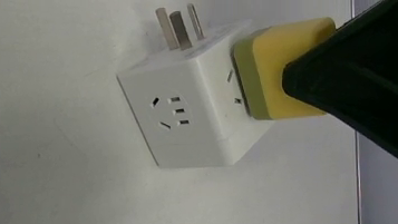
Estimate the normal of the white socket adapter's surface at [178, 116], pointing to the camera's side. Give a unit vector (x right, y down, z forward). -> (-0.54, 0.43, -0.72)
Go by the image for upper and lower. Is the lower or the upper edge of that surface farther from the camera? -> The lower edge
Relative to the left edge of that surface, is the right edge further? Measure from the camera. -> Nope
